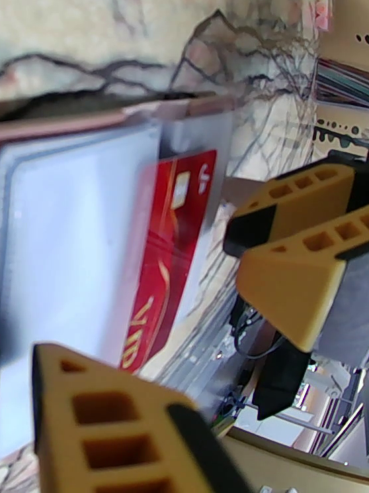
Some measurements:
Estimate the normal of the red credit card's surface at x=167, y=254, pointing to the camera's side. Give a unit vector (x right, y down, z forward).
(0.88, 0.33, -0.33)
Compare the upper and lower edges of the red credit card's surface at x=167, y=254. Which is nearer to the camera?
Upper.
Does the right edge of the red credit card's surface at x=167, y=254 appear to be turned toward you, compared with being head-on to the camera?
No.
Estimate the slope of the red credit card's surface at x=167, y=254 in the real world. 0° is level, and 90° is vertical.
2°.
